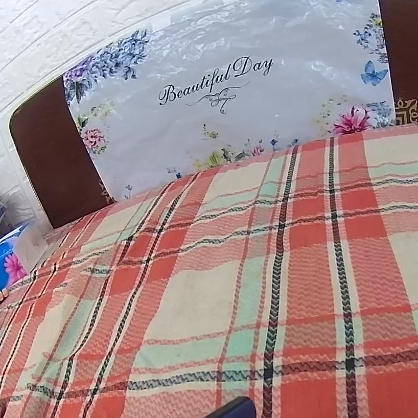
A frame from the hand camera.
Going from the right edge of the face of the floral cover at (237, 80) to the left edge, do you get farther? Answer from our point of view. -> yes
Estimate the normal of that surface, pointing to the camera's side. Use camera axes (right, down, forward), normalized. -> (-0.21, 0.46, -0.86)
